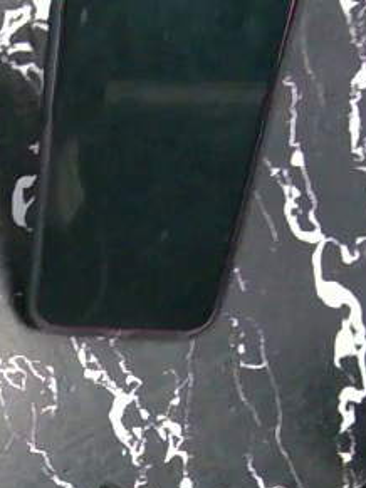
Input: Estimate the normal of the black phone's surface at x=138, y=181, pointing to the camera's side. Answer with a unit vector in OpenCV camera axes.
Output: [0.24, 0.44, -0.87]
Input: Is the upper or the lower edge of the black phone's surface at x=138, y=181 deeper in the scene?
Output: Lower
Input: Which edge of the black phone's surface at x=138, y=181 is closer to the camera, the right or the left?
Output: Left
